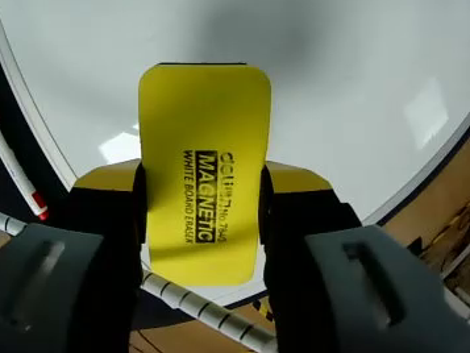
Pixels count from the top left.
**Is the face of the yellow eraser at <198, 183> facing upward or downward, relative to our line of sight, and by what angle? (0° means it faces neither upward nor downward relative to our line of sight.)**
downward by 23°

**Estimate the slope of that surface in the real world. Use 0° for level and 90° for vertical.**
3°

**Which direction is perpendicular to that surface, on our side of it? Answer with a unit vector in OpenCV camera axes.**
[0.09, 0.37, -0.92]

